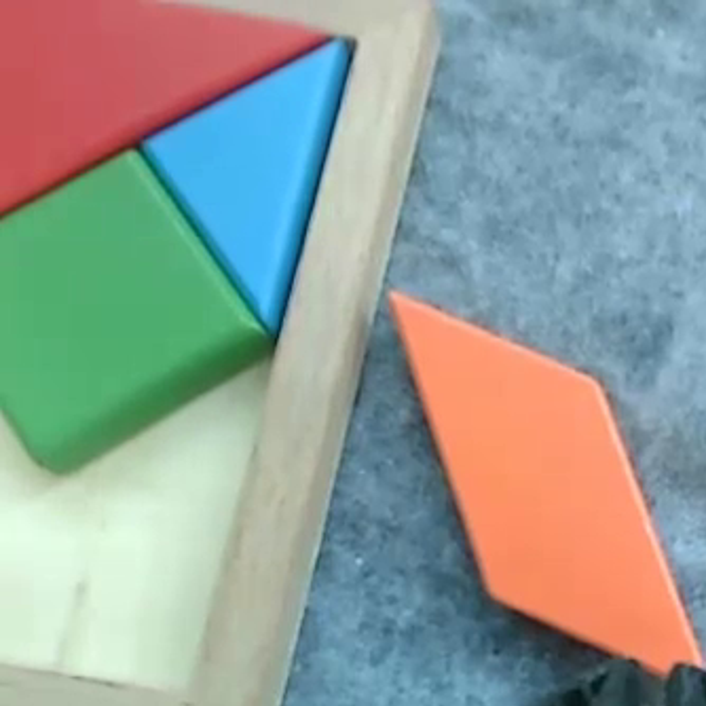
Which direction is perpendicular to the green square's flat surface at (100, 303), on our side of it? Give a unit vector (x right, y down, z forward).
[-0.25, -0.34, -0.90]
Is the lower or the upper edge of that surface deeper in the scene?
upper
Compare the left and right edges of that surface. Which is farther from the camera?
left
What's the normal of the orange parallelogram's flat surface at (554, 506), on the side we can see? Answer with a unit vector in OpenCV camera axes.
[-0.25, -0.27, -0.93]
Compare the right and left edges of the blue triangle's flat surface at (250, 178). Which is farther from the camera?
left
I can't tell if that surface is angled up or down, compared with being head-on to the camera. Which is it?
up
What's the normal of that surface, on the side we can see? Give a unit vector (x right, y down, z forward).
[-0.24, -0.35, -0.90]
